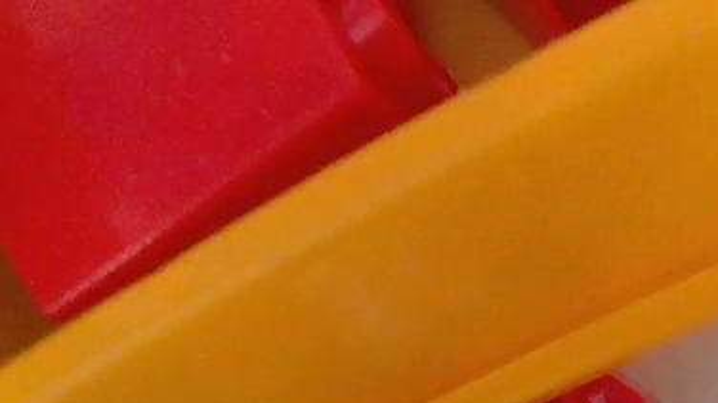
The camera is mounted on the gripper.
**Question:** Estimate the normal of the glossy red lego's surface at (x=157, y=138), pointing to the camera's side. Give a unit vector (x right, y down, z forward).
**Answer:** (-0.44, -0.23, -0.87)

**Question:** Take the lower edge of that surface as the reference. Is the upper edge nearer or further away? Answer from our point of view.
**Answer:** Further away

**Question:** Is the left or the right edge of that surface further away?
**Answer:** Left

